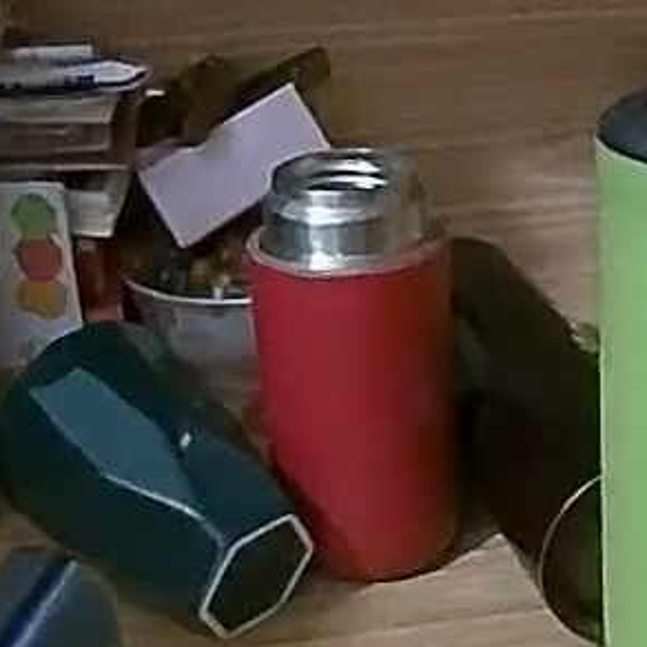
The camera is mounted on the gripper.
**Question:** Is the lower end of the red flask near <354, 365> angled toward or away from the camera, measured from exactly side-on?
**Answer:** Away

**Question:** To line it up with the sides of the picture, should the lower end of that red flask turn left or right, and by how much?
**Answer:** Turn it 9 degrees left

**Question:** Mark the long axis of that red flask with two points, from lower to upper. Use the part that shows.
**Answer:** <391, 577> and <323, 152>

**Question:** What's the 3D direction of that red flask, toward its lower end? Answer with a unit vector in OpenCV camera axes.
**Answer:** x=0.15, y=0.93, z=0.33

